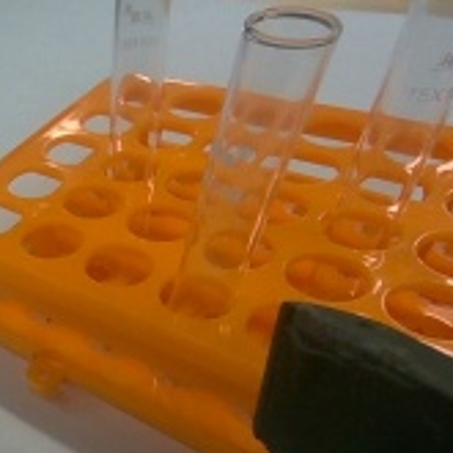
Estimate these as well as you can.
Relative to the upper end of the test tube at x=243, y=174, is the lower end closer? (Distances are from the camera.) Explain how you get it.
Ends: lower x=196, y=316; upper x=299, y=7
Axis, upper to lower (right, down, forward): (-0.20, 0.72, 0.66)
Result: no
